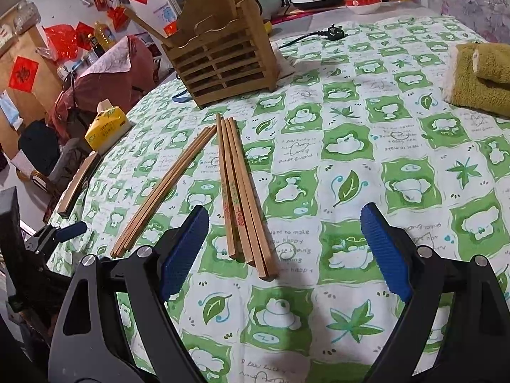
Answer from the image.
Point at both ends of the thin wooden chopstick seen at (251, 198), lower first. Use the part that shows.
(274, 277) and (232, 118)

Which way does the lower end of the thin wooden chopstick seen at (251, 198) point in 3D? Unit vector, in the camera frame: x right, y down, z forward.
x=0.20, y=0.71, z=-0.68

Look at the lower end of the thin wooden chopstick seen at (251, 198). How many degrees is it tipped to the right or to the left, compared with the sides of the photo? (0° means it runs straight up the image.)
15° right

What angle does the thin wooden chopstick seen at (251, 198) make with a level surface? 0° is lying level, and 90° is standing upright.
1°

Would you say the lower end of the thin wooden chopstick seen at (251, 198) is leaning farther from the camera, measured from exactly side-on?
nope

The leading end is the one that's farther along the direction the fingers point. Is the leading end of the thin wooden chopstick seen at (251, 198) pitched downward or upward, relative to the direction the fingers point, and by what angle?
21° up

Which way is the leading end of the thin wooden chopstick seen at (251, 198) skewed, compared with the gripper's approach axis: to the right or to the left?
left

